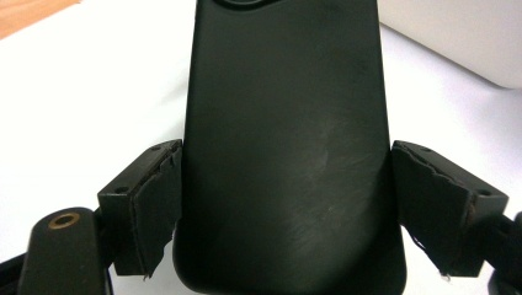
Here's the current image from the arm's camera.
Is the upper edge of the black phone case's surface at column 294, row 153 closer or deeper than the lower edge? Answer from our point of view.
Deeper.
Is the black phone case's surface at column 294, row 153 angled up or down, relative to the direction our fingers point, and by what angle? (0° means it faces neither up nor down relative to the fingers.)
32 deg up.
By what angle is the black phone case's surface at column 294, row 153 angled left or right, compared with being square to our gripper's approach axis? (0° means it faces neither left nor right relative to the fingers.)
2 deg right.
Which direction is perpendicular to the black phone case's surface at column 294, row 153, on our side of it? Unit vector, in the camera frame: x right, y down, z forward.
x=0.03, y=-0.24, z=-0.97
